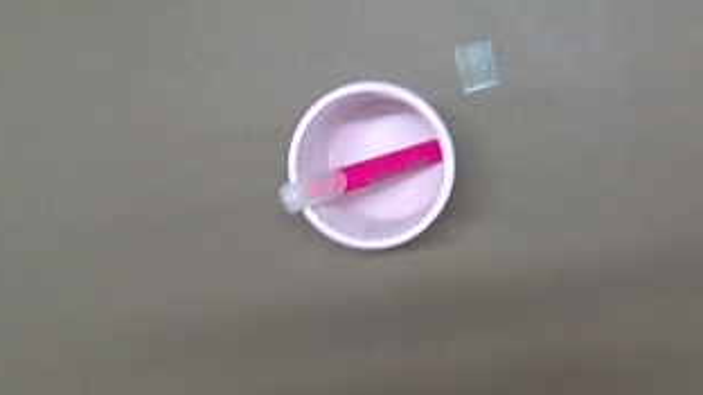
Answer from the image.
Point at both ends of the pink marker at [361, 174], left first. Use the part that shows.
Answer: [281, 201] and [441, 148]
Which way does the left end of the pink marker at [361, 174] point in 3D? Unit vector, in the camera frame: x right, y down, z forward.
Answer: (-0.69, 0.25, -0.68)
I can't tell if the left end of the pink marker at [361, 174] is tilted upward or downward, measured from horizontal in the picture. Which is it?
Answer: Down
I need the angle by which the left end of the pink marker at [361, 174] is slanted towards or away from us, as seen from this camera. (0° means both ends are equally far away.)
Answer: Towards by 44 degrees
